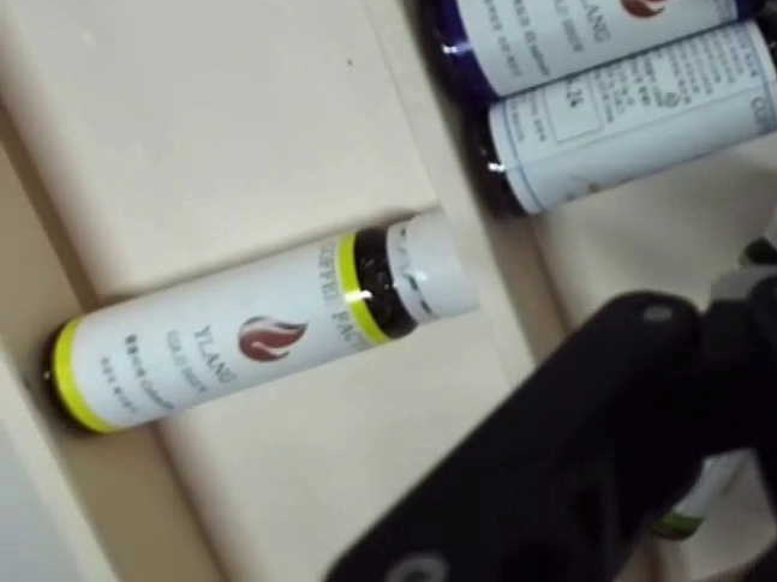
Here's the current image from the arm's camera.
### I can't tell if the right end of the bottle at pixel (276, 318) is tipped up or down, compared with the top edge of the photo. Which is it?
up

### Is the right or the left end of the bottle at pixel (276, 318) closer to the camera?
right

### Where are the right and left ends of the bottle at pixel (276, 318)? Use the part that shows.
(460, 255) and (49, 396)

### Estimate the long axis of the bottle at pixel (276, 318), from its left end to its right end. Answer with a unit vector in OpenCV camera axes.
x=0.90, y=-0.31, z=-0.30

